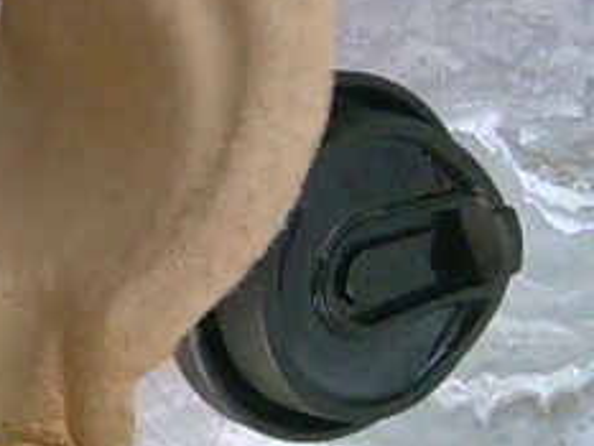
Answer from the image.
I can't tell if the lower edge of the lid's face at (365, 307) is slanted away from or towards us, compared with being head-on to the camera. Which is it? away
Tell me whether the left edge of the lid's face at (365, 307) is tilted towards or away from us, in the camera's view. towards
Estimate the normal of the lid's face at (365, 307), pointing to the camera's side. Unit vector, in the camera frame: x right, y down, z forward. [0.67, 0.16, -0.73]
